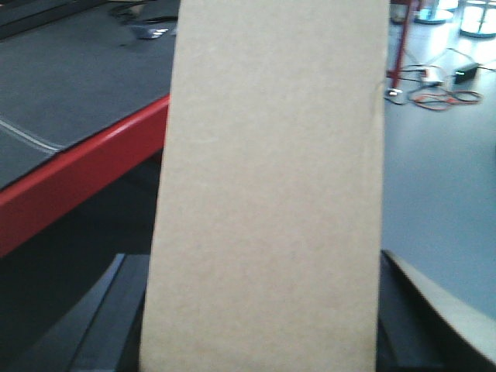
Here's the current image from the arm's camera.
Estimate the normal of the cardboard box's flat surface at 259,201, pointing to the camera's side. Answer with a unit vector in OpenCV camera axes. [-0.06, -0.14, -0.99]
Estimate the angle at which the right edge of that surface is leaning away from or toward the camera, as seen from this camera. Toward the camera by 2°
